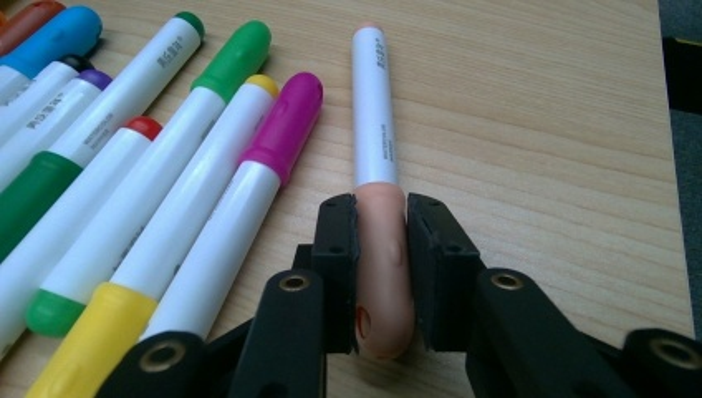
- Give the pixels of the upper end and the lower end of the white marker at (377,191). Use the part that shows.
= (368,24) and (387,357)
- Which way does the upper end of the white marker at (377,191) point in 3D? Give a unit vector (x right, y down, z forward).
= [-0.01, -0.84, 0.55]
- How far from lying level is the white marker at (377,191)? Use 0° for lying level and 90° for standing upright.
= 2 degrees
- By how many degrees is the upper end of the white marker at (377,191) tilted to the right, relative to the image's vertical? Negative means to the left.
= -3
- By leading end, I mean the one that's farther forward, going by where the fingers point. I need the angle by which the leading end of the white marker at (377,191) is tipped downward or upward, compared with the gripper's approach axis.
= 39 degrees upward
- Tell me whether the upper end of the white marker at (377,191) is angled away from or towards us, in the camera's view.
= away from us
